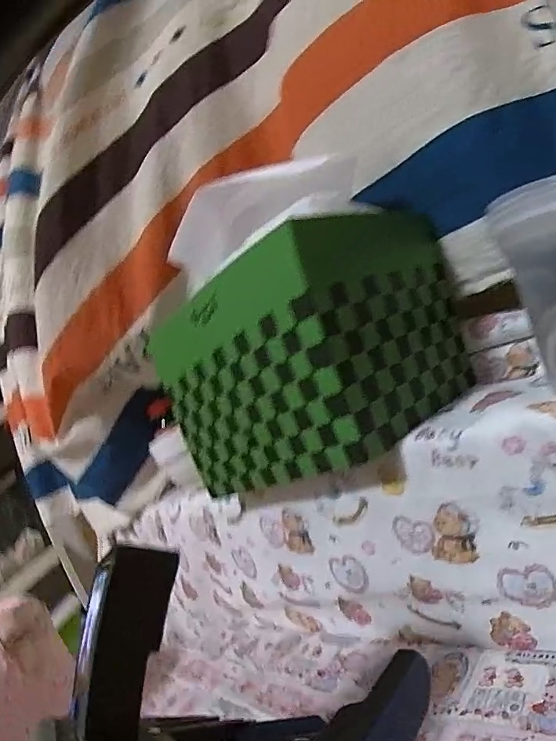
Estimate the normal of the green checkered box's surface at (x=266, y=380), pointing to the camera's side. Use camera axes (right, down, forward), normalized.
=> x=-0.70, y=0.29, z=-0.65
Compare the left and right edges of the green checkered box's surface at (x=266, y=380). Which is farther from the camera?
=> left
